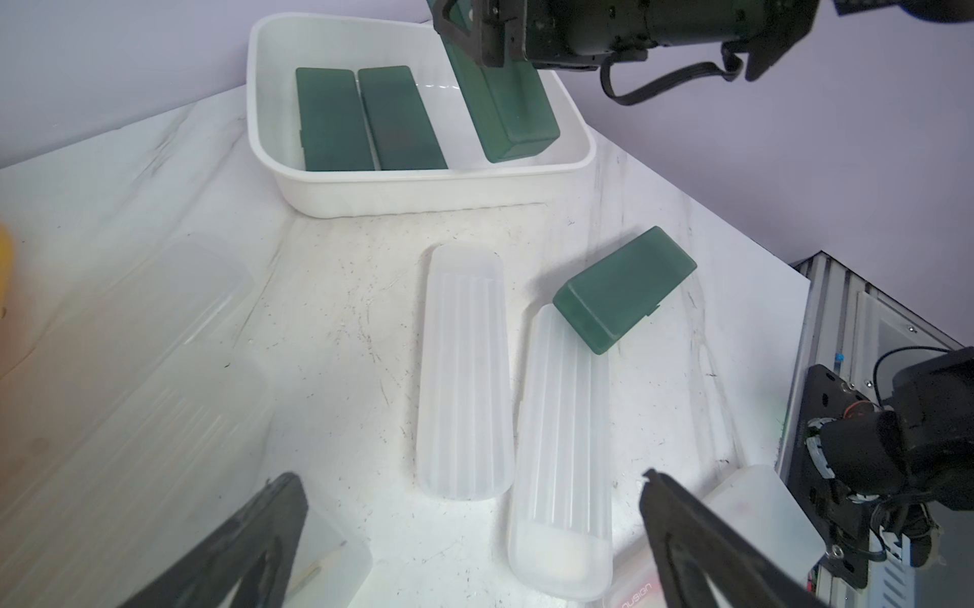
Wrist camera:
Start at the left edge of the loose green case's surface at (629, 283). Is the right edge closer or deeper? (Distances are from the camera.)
deeper
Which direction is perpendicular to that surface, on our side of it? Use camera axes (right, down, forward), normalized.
x=0.33, y=-0.53, z=-0.79
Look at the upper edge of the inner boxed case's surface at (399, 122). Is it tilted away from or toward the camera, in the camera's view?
away
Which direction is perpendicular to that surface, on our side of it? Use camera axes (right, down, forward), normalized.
x=0.23, y=-0.48, z=-0.85
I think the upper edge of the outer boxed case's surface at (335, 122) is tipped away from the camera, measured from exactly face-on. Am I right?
yes
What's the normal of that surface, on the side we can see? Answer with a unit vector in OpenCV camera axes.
x=0.20, y=-0.47, z=-0.86
